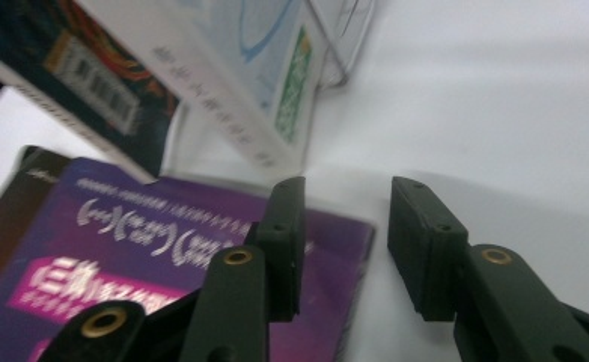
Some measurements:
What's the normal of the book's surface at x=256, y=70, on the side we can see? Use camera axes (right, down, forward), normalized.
x=0.90, y=0.09, z=-0.42
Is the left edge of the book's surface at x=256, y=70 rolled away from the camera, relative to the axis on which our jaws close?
No.
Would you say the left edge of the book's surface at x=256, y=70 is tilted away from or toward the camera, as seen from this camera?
Toward.
